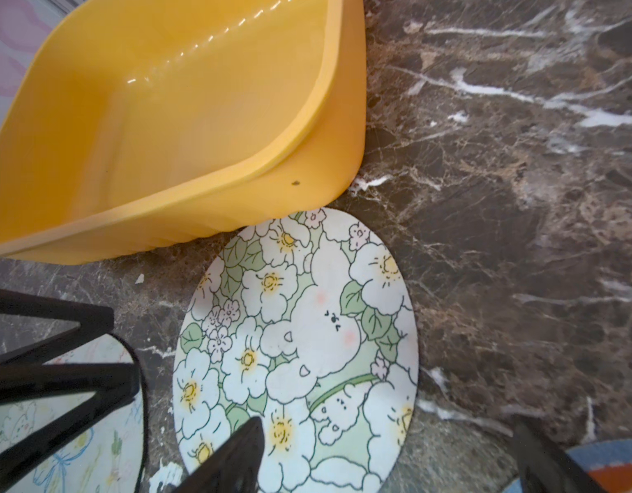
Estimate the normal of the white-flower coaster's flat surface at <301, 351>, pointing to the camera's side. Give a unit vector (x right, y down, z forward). (-0.54, -0.29, -0.79)
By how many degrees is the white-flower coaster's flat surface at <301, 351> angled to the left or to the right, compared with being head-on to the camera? 36° left
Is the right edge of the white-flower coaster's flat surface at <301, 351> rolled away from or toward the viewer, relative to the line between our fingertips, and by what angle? 20° toward
